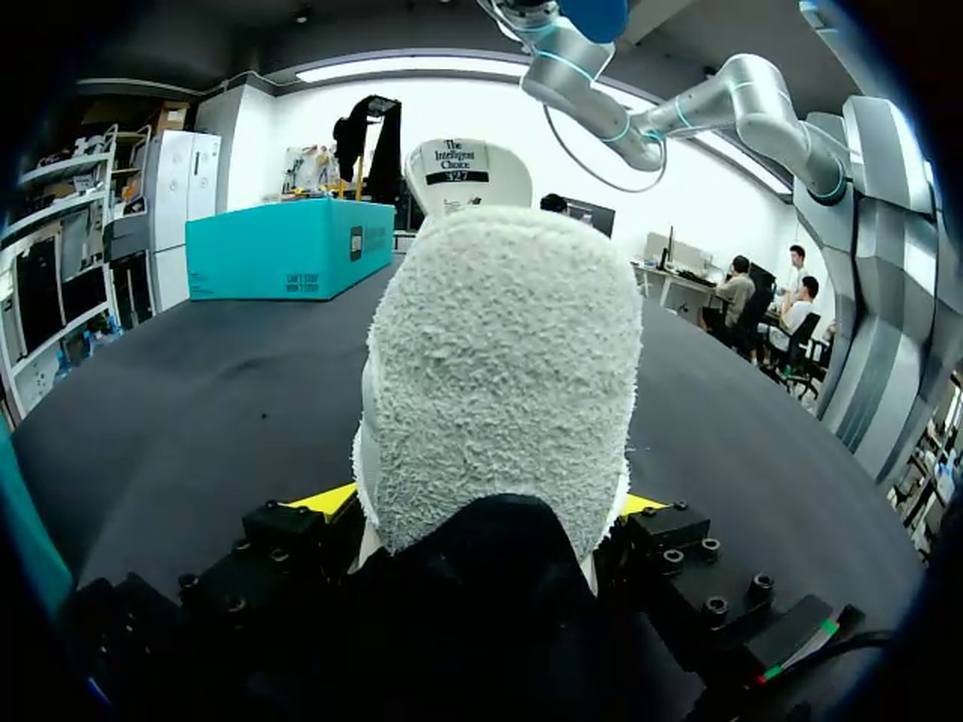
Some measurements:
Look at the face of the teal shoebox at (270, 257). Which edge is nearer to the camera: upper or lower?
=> Upper.
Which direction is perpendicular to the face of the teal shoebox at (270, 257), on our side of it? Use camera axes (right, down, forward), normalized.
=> [0.02, 0.44, -0.90]
